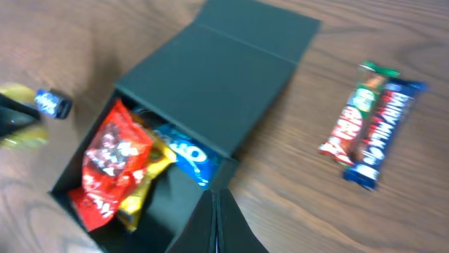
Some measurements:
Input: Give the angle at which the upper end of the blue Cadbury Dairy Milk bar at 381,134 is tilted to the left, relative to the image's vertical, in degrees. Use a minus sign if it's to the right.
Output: -24
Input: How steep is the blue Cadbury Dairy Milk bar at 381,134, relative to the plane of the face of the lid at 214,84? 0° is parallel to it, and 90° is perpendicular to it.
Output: 24°.
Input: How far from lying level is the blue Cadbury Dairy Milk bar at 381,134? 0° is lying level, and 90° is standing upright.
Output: 1°.
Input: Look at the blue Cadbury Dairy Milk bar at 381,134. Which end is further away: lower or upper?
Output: The upper end.
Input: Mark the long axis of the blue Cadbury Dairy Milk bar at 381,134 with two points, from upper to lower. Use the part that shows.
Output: 405,79 and 359,185
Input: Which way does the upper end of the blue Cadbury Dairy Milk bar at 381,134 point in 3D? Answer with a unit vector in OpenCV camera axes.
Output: (0.46, -0.88, 0.09)
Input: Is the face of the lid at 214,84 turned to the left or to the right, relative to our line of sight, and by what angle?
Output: To the left by 3°.
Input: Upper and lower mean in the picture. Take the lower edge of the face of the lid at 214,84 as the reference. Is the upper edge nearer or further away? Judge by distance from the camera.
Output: Further away.
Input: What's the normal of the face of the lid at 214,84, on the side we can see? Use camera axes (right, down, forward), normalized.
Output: (-0.01, -0.56, -0.83)
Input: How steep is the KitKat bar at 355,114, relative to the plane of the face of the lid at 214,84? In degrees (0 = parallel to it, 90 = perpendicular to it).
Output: 26°.
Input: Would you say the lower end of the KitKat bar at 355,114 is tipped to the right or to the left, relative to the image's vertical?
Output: To the left.
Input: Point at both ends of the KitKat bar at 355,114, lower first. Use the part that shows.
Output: 332,159 and 381,64
